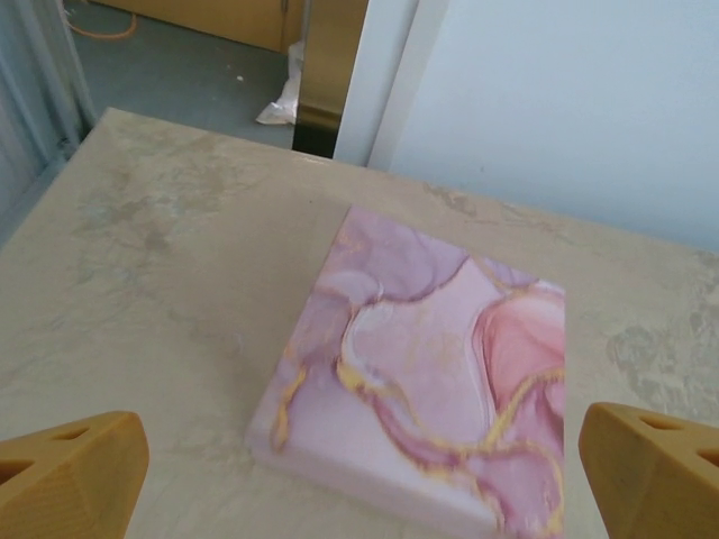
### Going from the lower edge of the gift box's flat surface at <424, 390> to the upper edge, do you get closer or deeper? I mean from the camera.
deeper

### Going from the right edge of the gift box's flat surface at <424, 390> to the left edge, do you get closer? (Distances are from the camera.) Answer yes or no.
yes

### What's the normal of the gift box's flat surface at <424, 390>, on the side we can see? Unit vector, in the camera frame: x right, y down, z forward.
x=0.22, y=-0.56, z=-0.80

